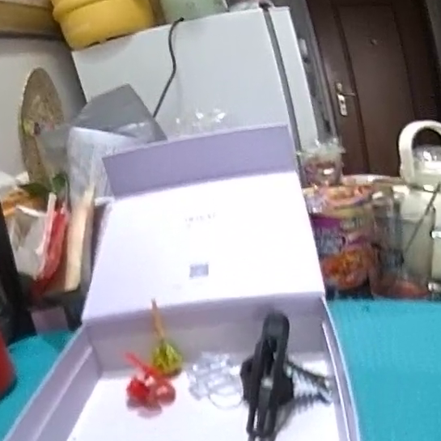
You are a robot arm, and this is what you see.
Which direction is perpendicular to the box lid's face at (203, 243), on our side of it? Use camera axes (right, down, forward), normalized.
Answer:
x=-0.19, y=-0.81, z=-0.56
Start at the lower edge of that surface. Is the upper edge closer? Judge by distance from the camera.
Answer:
No.
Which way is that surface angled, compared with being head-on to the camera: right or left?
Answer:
Left.
